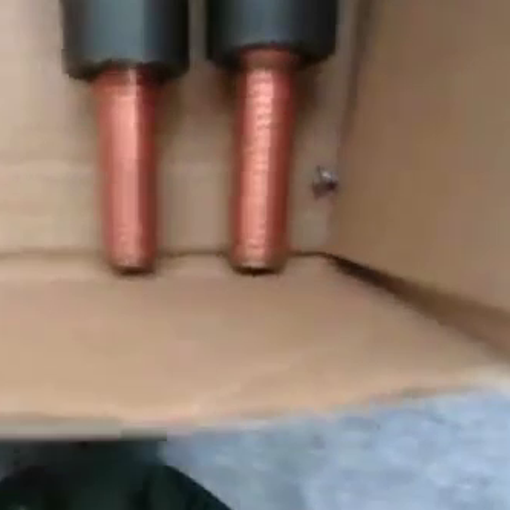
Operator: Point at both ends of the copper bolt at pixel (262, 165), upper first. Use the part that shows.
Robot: (270, 49) and (255, 271)
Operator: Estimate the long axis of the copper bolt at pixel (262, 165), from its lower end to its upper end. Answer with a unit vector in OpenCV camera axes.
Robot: [0.05, -1.00, -0.08]
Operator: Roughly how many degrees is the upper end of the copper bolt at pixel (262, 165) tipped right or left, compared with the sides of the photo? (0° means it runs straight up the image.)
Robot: 4 degrees right
